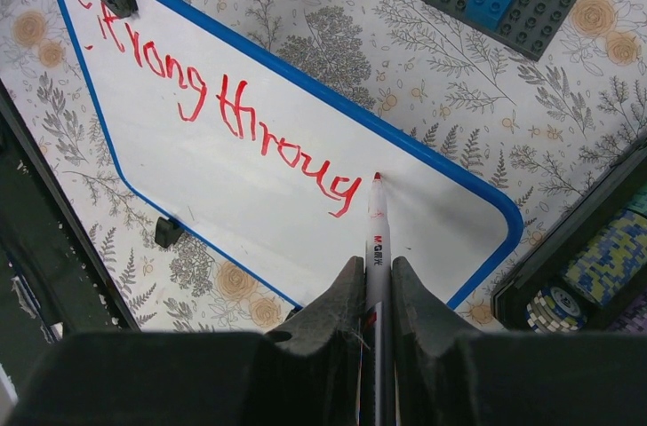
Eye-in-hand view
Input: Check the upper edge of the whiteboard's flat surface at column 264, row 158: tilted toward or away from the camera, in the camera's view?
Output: toward
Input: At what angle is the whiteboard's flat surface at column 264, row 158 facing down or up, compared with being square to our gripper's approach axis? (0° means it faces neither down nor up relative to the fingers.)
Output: up by 8°
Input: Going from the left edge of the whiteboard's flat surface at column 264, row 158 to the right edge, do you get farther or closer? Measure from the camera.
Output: closer
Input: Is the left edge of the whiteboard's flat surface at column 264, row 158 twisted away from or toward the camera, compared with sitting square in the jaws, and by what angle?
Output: away by 28°
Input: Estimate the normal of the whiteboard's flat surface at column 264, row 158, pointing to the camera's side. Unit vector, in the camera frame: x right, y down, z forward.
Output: x=-0.57, y=0.59, z=-0.58
